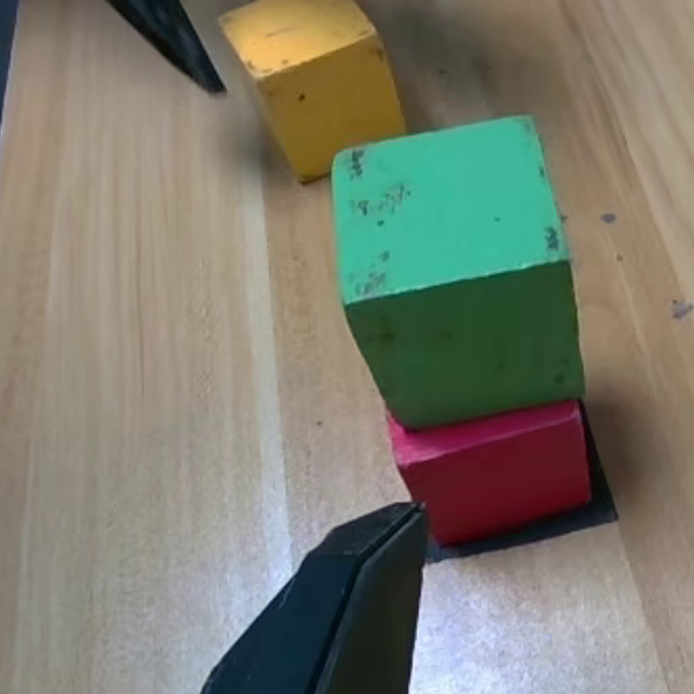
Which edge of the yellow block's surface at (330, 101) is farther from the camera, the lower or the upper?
Lower
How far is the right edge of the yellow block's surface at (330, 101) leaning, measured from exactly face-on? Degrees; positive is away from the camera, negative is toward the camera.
21
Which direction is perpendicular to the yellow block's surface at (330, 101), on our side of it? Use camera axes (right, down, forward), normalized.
x=0.35, y=0.61, z=-0.71
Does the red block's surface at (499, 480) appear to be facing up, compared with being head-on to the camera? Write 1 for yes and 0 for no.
0
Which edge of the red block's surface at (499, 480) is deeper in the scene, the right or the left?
Right
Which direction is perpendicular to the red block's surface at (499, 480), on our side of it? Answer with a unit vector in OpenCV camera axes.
x=0.11, y=0.70, z=-0.70
